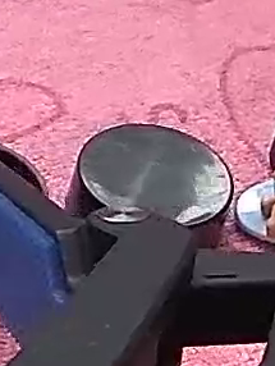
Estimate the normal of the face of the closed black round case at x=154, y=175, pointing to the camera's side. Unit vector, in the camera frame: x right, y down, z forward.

(0.20, -0.76, -0.61)

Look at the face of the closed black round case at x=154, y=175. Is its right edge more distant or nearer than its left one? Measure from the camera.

More distant.

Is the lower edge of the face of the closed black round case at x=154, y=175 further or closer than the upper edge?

Closer.

